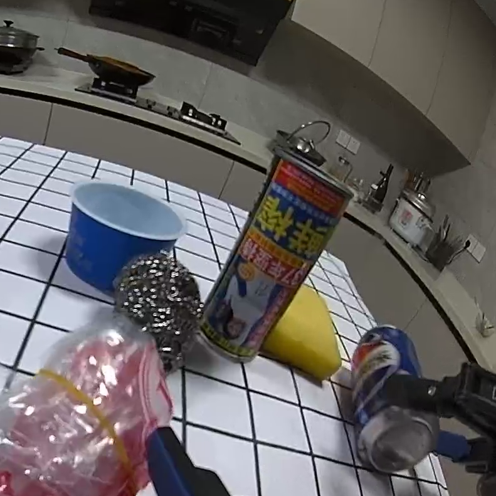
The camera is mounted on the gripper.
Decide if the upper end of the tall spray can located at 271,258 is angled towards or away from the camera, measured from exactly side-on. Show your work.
Ends: upper 319,164; lower 214,348
Axis, lower to upper (right, down, forward): x=0.48, y=-0.83, z=-0.29
Result: Towards
